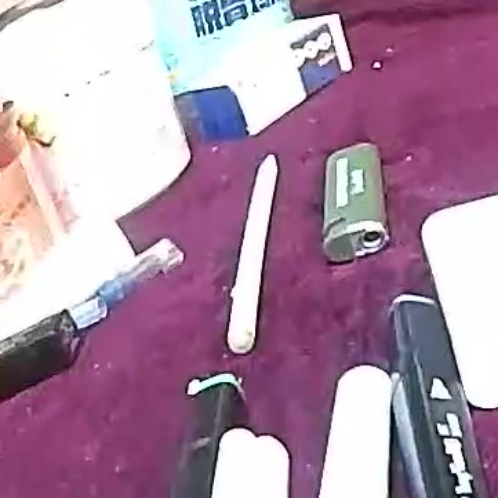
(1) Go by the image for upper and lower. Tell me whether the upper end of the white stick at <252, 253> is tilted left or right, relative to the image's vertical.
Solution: right
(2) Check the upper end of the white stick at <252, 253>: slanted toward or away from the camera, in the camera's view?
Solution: away
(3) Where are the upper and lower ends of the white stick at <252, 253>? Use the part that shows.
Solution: <272, 153> and <238, 355>
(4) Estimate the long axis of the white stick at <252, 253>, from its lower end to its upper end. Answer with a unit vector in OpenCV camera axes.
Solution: [0.05, -0.47, 0.88]
